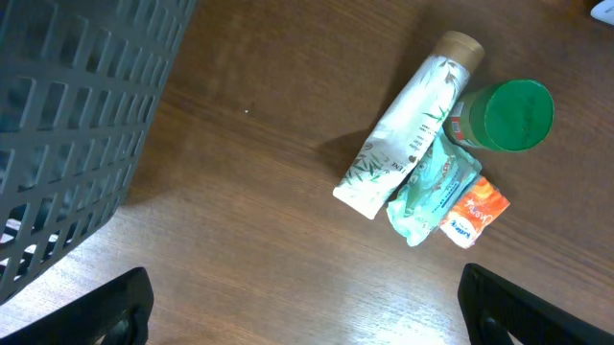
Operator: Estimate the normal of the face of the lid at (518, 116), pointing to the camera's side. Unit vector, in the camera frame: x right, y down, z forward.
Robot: (0.03, 0.15, -0.99)
